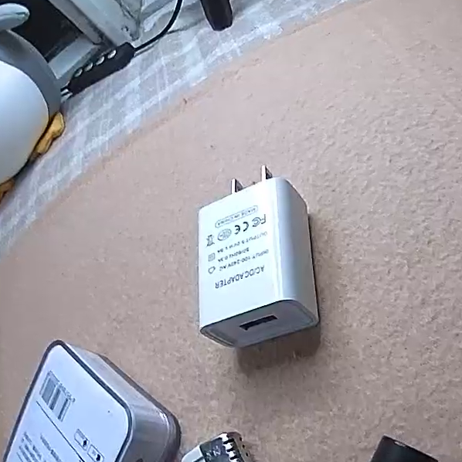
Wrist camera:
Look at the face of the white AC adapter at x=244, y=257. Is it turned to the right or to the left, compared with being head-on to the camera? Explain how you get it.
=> Normal (right, down, forward): [-0.54, -0.46, -0.70]
Result: Left
